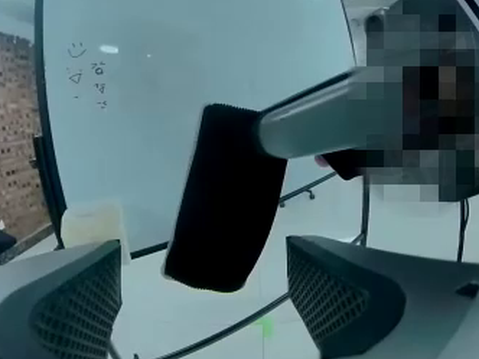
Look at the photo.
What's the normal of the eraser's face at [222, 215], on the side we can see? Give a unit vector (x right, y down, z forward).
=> [0.21, 0.22, -0.95]
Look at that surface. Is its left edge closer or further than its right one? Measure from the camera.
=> Closer.
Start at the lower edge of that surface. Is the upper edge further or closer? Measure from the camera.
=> Closer.
